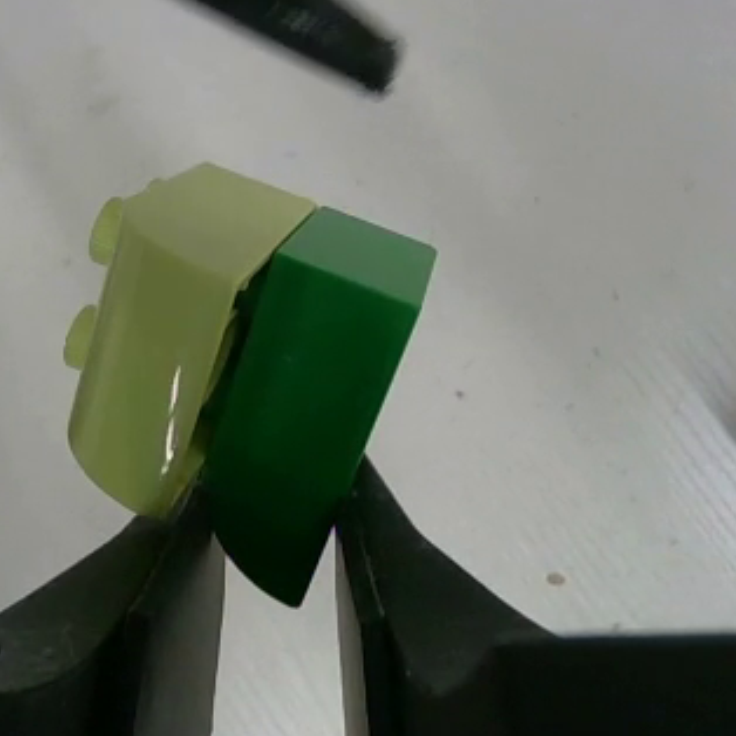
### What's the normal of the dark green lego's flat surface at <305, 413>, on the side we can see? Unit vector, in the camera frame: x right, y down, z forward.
[0.15, 0.40, -0.90]

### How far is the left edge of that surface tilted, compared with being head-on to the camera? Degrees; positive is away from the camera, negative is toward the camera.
-6

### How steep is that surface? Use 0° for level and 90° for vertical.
35 deg.

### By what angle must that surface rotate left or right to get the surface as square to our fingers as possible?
Turn it 6 deg left.

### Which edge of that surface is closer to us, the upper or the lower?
The upper edge.

